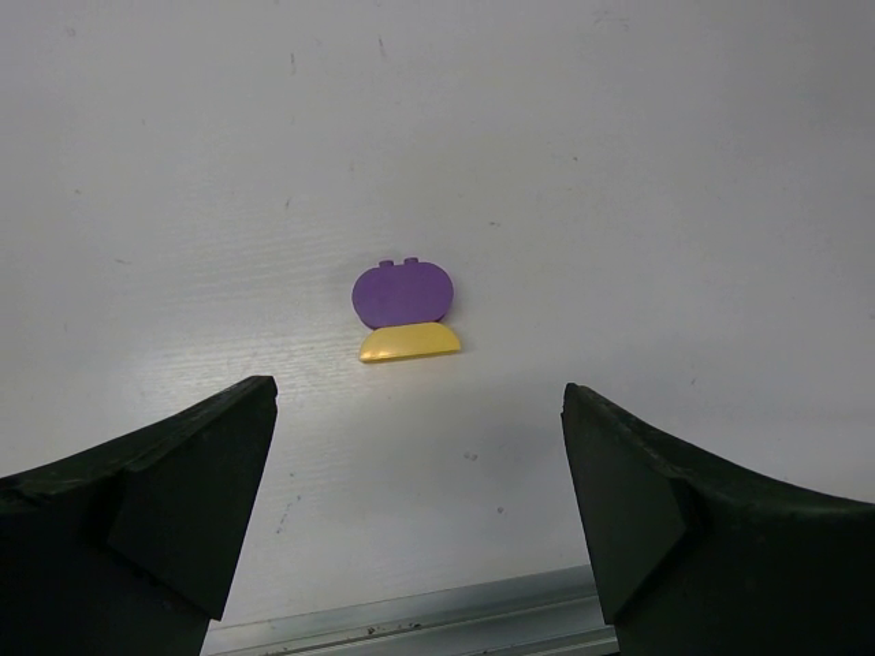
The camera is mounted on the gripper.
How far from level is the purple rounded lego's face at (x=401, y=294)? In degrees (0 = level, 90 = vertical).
2 deg.
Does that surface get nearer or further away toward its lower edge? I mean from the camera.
Nearer.
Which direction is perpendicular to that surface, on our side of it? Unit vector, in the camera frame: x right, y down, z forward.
(0.03, -0.10, -0.99)
